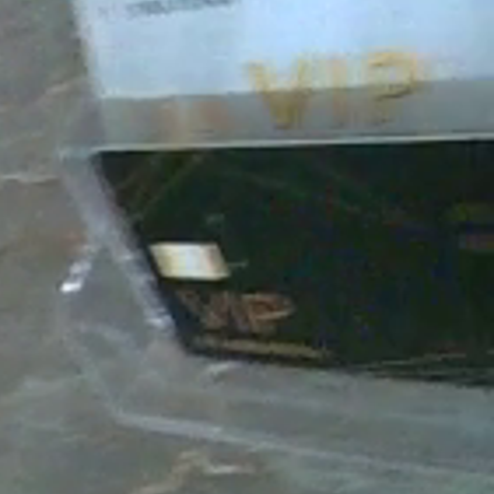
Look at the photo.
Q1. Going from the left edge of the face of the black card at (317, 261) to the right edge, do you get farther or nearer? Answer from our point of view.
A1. nearer

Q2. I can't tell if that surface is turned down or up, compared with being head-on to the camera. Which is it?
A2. down

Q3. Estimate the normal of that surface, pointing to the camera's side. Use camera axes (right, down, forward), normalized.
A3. (-0.46, 0.63, -0.62)

